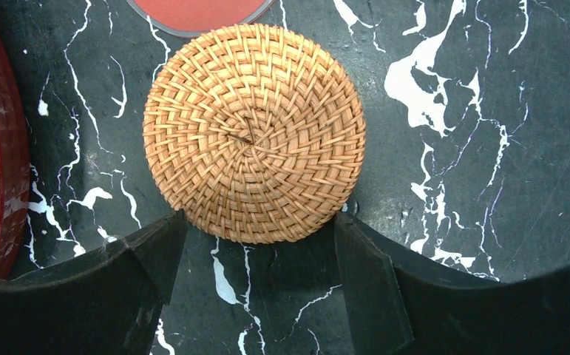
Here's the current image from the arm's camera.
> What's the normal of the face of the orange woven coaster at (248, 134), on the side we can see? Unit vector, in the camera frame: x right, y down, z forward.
(-0.08, 0.15, -0.99)
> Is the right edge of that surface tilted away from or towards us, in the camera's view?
towards
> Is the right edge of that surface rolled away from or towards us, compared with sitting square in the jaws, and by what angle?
7 degrees towards
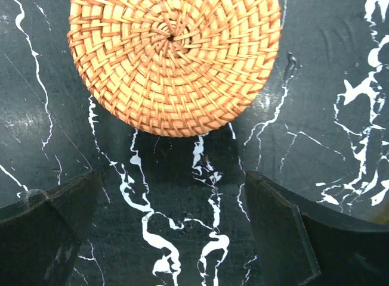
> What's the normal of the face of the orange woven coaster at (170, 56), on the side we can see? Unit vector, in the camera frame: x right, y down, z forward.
(0.01, 0.39, -0.92)
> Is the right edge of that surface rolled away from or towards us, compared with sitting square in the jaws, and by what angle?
3 degrees towards
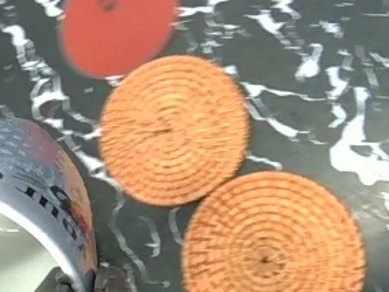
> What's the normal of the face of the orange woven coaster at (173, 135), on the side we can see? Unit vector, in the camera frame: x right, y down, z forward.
(-0.27, -0.17, -0.95)
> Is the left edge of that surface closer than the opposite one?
no
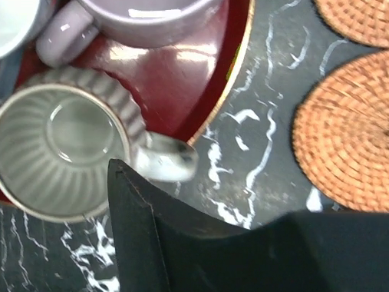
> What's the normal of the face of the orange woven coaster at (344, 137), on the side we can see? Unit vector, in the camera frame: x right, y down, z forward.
(0.10, 0.23, -0.97)
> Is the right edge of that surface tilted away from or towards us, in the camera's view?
away
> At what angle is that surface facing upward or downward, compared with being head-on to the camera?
13 degrees down
